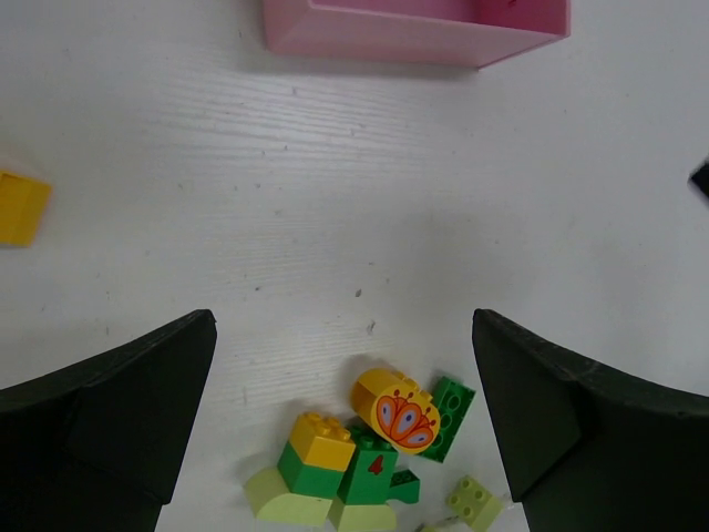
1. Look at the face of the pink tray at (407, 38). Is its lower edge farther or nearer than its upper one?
farther
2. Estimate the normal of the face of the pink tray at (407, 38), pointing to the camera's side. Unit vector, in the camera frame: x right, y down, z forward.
x=0.07, y=0.98, z=0.20
